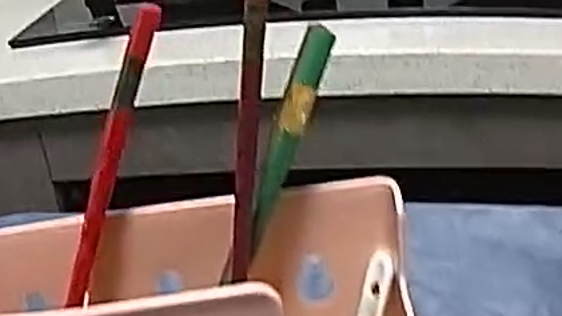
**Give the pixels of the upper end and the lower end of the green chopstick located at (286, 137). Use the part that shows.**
(323, 25) and (250, 250)

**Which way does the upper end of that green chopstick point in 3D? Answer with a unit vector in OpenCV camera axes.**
[0.30, -0.94, -0.18]

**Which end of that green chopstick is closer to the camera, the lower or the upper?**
upper

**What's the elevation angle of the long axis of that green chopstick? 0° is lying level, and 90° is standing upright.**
62°

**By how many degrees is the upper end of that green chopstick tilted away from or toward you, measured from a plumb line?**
15° away

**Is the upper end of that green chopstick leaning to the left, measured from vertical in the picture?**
no

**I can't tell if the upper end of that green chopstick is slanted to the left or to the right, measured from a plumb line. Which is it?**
right

